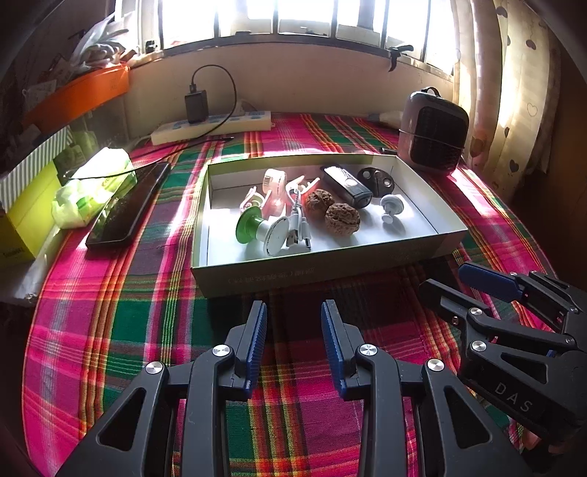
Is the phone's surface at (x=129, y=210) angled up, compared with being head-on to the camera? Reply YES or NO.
YES
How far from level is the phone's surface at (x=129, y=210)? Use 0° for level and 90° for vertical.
3 deg.
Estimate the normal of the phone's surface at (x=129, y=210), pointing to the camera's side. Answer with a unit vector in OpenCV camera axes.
x=0.01, y=-0.67, z=-0.74
